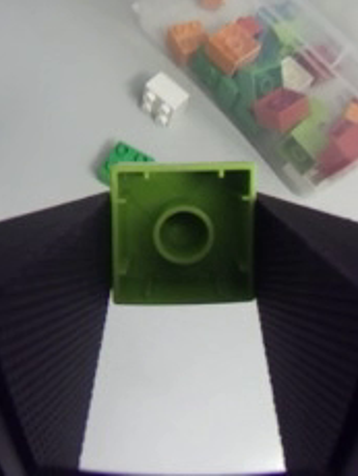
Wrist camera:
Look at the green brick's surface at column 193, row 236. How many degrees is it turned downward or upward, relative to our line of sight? 13 degrees down.
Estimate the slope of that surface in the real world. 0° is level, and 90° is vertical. 30 degrees.
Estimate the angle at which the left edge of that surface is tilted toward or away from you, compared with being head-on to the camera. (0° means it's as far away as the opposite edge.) 3 degrees toward.
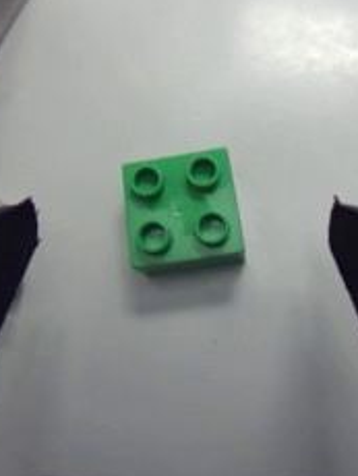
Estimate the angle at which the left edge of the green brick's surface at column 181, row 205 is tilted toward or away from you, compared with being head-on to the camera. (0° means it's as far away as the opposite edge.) 7 degrees away.
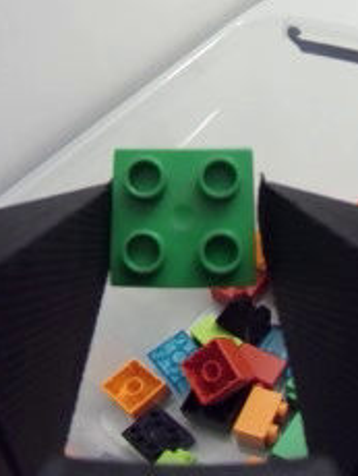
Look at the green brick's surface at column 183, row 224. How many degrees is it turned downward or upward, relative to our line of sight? 3 degrees down.
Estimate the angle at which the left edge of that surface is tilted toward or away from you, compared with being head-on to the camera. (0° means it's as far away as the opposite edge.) 1 degree toward.
